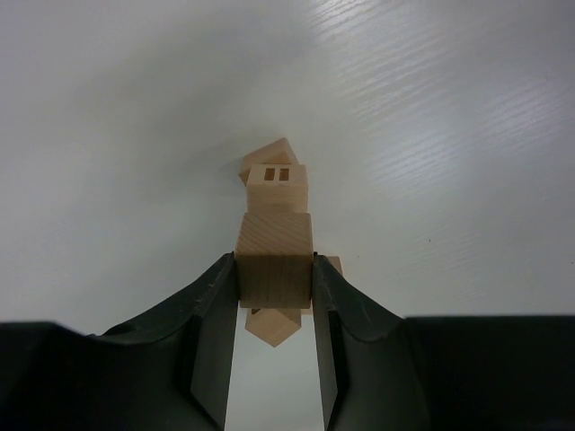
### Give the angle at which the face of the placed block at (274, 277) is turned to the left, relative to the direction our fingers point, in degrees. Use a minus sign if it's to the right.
3

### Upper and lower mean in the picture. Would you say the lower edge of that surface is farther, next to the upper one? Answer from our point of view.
Yep.

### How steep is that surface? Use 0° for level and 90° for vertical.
3°.

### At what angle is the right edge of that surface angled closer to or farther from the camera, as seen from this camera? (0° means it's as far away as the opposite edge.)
6° closer to the camera.

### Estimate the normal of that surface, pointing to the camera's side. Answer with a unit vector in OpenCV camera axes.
x=-0.05, y=0.46, z=-0.89

